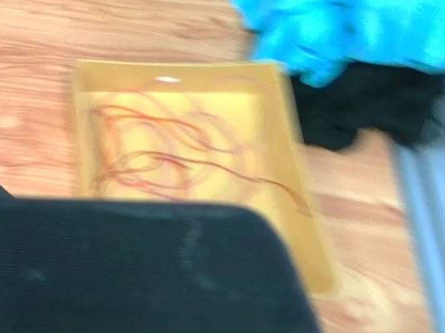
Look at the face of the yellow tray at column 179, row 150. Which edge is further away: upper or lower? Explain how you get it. Normal (right, down, forward): x=0.34, y=-0.29, z=-0.89
Result: Upper
